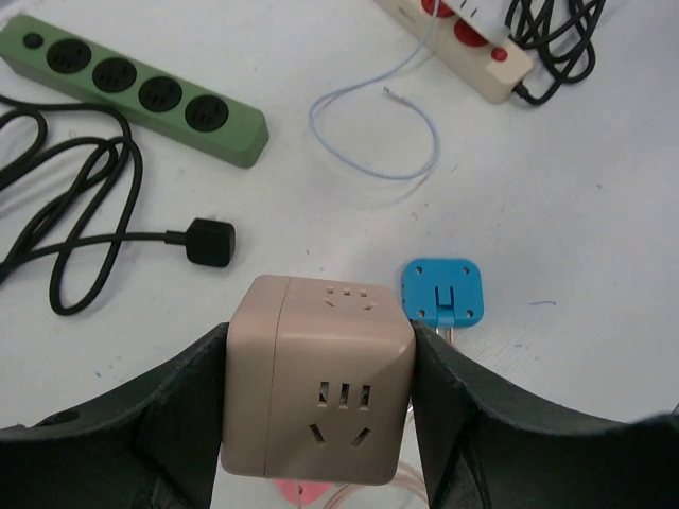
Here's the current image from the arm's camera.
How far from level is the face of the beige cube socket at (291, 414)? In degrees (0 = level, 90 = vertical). 27°
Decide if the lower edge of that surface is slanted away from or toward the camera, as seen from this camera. away
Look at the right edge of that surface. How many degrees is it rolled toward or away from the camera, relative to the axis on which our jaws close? 1° away
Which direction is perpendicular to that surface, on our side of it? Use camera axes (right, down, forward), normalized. [0.02, 0.17, -0.99]
